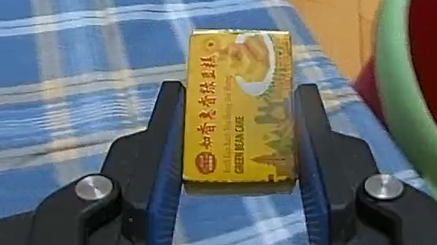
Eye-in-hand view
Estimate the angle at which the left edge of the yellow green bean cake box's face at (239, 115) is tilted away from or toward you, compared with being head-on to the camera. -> 2 degrees toward me
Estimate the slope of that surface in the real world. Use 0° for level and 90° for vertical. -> 21 degrees
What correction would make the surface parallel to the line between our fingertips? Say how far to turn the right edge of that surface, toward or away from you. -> turn it 2 degrees toward me
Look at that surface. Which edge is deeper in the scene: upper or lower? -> the upper edge
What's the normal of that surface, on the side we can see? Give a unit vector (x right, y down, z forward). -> [-0.01, -0.28, -0.96]
